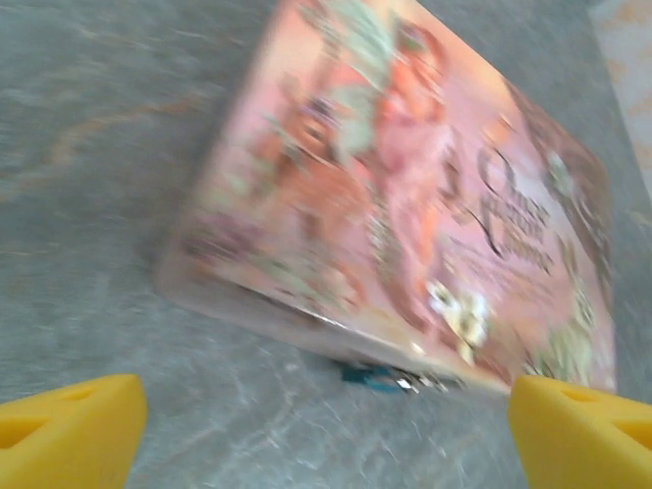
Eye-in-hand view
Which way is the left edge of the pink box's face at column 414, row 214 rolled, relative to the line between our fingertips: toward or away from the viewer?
Toward.
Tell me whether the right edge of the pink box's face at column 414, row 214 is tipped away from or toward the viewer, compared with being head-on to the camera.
Away.
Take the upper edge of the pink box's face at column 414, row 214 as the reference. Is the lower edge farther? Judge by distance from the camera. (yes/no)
No.
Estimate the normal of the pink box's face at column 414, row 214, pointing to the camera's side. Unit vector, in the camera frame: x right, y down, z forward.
[0.51, -0.22, -0.83]
